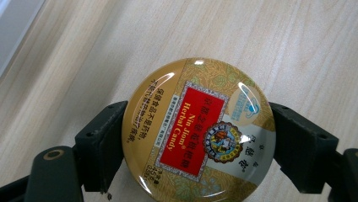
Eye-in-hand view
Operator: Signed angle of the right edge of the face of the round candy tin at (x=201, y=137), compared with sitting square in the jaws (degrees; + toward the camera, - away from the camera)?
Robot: 0
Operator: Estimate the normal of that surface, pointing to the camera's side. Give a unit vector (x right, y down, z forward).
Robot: x=-0.01, y=-0.08, z=-1.00
